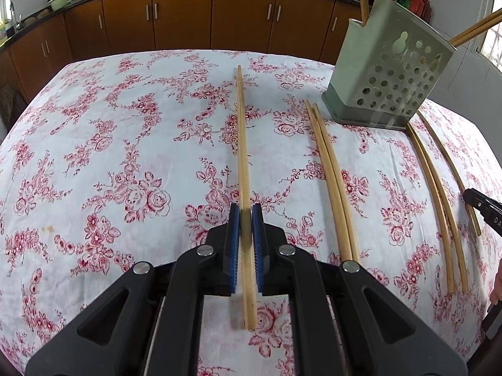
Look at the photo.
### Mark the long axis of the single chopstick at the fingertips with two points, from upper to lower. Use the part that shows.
x=239, y=65 and x=251, y=330

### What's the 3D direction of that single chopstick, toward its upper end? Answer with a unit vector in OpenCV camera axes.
[-0.06, -0.87, 0.49]

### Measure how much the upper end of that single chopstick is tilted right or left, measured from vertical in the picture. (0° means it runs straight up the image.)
left by 3 degrees

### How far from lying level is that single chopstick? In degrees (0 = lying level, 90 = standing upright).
1 degree

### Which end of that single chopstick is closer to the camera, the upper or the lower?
lower

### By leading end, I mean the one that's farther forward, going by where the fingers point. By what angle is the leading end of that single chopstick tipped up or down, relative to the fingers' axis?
up by 37 degrees

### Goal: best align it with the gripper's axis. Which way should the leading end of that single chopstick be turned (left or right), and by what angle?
turn it right by 3 degrees

